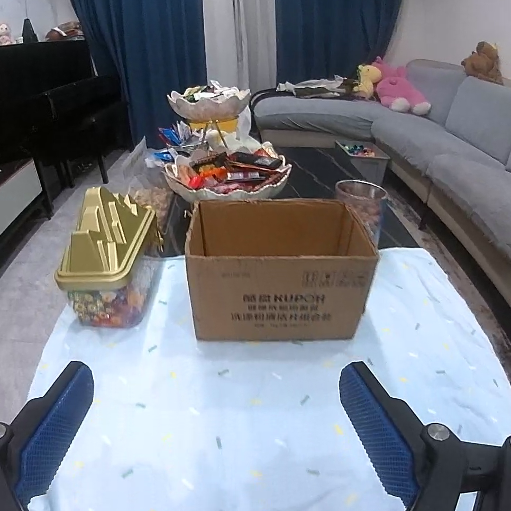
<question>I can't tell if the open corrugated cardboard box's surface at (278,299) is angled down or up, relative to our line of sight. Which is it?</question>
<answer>down</answer>
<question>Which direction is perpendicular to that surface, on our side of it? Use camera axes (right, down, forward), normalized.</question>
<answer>(0.02, 0.60, -0.80)</answer>
